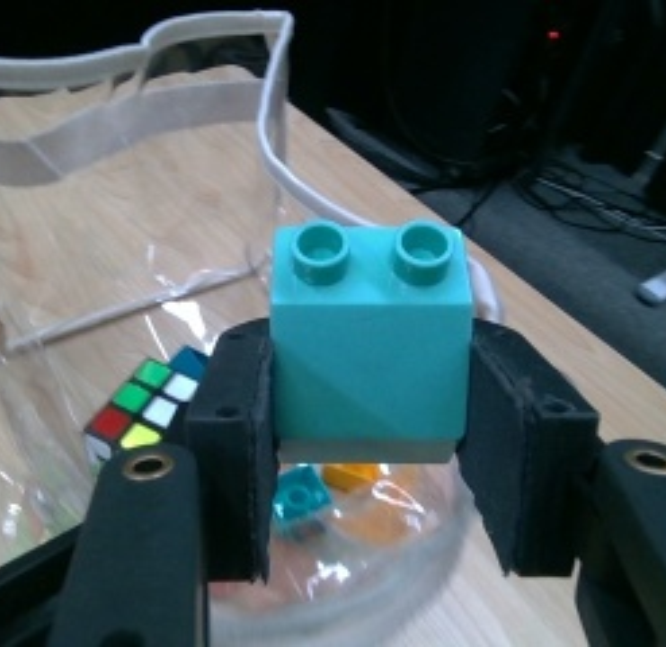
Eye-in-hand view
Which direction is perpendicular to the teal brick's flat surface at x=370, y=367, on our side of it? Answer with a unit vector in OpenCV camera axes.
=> [0.00, 0.27, -0.96]
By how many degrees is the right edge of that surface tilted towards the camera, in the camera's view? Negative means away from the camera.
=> -4
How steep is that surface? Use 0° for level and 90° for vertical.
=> 60°
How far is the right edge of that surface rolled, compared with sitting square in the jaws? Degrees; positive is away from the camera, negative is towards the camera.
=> -2
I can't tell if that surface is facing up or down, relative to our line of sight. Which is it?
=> down
